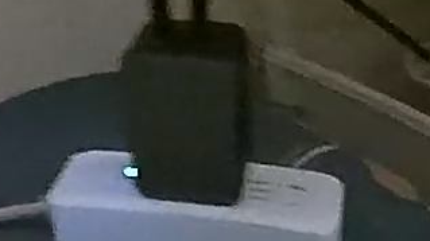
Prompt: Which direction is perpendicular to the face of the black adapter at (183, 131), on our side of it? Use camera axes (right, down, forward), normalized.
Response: x=-0.16, y=0.43, z=-0.89

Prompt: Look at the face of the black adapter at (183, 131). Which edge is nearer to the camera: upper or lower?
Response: the upper edge

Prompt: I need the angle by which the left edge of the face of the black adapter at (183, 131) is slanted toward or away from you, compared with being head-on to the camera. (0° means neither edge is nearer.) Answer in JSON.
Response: {"direction": "away", "degrees": 12}

